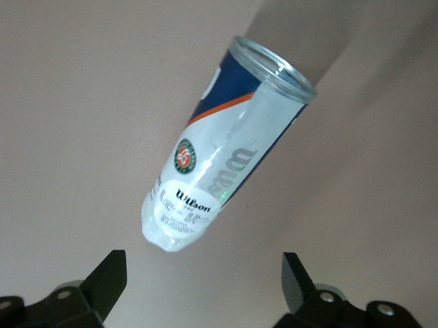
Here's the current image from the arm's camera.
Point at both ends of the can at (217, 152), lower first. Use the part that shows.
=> (156, 246) and (279, 56)
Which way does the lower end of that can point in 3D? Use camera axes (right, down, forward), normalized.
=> (-0.48, 0.71, 0.52)
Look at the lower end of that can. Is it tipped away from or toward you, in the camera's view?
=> away
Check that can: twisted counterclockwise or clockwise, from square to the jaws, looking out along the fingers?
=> CW
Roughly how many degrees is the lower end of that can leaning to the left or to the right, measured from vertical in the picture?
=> 33 degrees left
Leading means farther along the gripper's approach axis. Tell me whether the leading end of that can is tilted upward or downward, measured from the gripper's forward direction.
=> down
